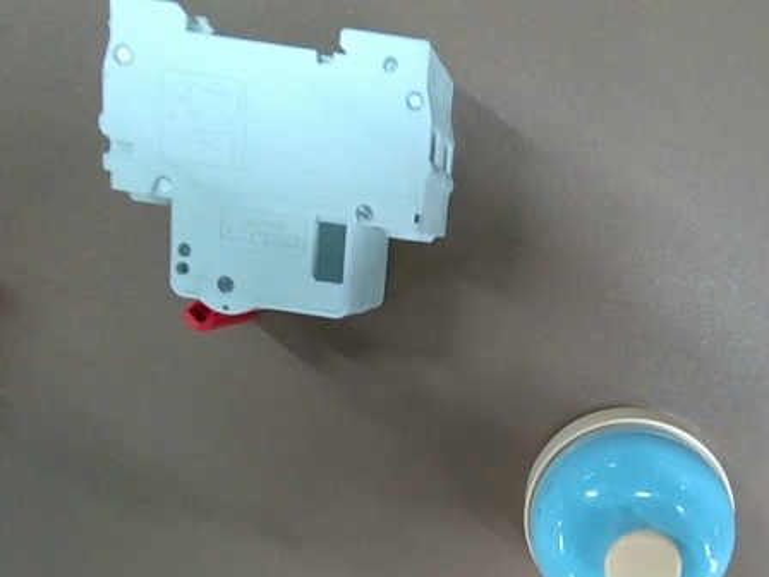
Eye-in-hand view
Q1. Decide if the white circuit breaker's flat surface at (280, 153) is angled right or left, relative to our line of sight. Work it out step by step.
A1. Normal (right, down, forward): [-0.24, 0.06, -0.97]
Result: Left.

